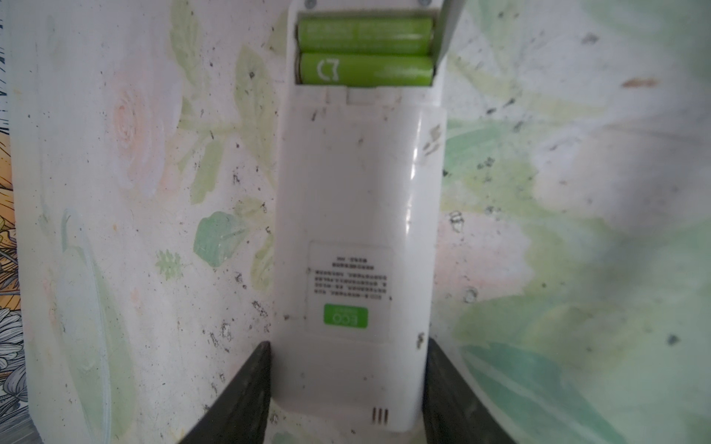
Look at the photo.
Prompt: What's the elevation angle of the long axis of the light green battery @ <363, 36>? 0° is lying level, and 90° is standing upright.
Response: 18°

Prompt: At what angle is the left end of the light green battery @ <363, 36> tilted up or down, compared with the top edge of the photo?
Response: 0°

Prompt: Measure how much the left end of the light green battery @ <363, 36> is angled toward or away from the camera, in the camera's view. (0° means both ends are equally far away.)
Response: away from the camera by 7°

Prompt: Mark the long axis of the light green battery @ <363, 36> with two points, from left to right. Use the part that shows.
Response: <297, 36> and <431, 36>

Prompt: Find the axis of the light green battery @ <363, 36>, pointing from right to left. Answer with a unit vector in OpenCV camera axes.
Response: [-0.99, -0.09, 0.11]

